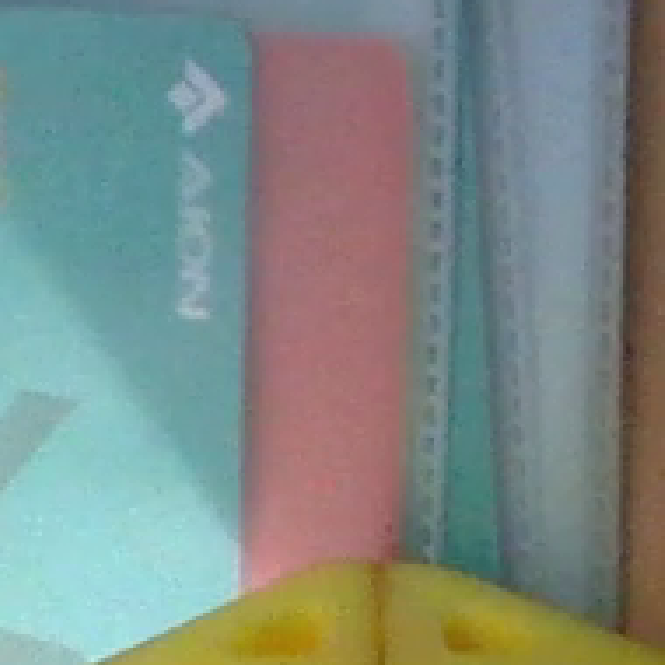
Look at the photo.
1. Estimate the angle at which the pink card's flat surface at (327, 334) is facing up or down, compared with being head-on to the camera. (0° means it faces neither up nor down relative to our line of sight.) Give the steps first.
Normal (right, down, forward): x=-0.49, y=0.23, z=-0.84
Result: down by 15°
